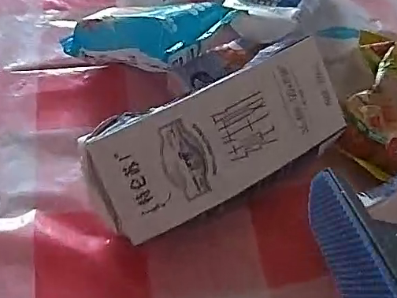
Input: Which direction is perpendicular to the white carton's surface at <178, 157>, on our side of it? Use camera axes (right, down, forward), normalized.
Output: x=0.26, y=0.08, z=-0.96
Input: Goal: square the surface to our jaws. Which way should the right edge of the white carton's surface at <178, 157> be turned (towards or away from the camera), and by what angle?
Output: Turn it towards the camera by 8°
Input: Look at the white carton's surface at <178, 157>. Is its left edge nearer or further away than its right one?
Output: Nearer
